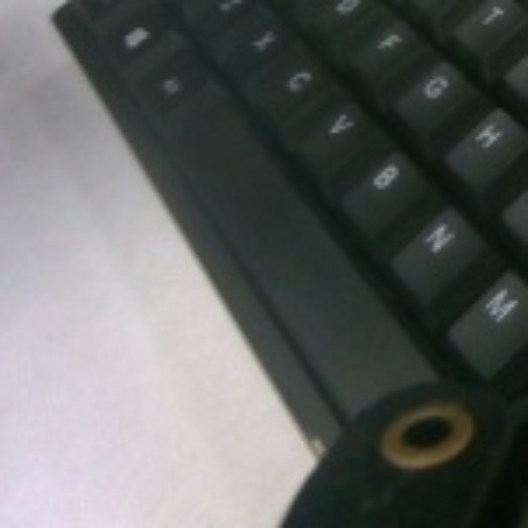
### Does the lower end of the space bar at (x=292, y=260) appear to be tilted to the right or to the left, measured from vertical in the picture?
right

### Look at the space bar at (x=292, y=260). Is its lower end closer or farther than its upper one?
closer

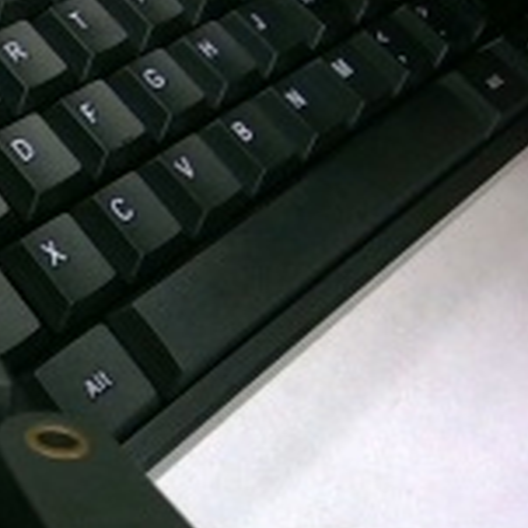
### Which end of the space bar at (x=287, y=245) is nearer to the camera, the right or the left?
left

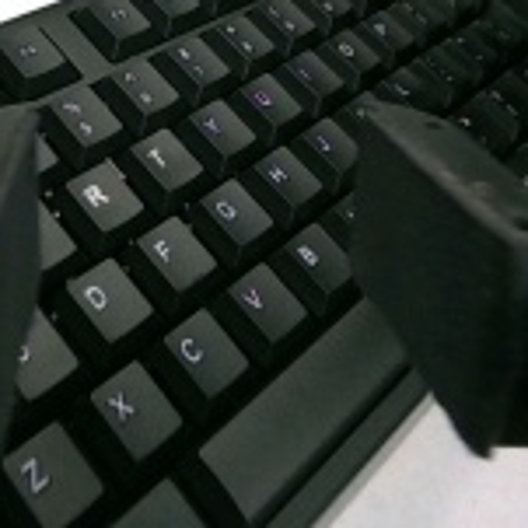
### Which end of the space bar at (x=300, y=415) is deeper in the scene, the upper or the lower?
upper

